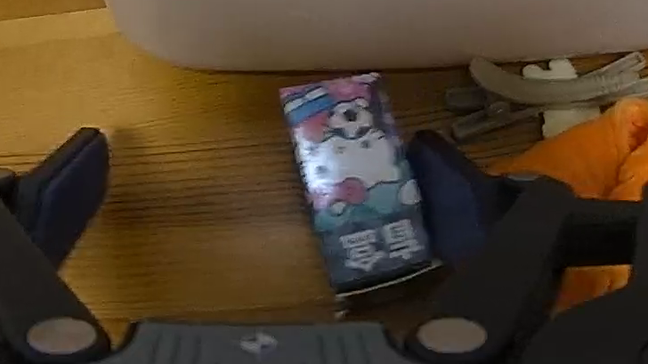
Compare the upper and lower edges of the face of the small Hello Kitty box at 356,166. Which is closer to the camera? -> Lower
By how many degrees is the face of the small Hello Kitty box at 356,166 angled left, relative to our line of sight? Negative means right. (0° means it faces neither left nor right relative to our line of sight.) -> 7
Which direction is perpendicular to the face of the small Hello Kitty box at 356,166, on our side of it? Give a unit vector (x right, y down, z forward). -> (-0.15, -0.36, -0.92)
